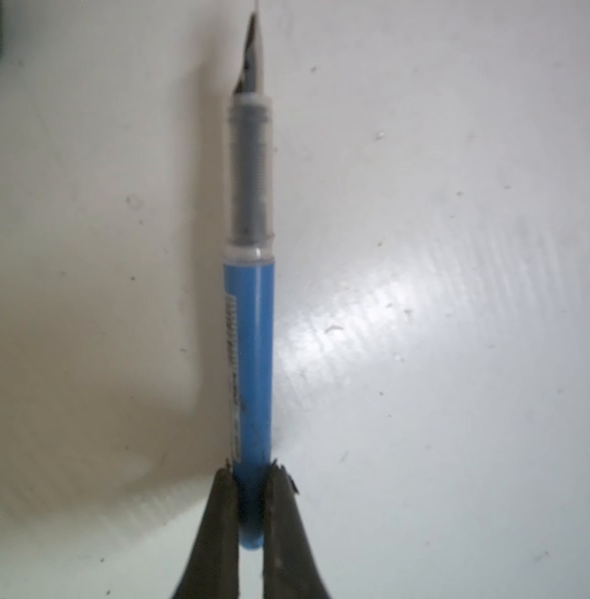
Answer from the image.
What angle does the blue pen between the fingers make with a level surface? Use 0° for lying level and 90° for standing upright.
9 degrees
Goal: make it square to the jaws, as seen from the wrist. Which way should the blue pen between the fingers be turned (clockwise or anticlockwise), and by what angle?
0 degrees
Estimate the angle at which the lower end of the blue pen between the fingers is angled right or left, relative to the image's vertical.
Right by 1 degree
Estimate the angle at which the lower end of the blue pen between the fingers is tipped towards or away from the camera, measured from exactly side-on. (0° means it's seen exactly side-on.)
Away by 7 degrees
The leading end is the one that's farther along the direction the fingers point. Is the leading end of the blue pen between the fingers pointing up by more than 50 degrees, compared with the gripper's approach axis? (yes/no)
Yes
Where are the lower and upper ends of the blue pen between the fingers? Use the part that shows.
(x=252, y=548) and (x=247, y=11)
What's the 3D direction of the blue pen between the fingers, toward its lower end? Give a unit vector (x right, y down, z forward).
[-0.01, 0.99, 0.12]
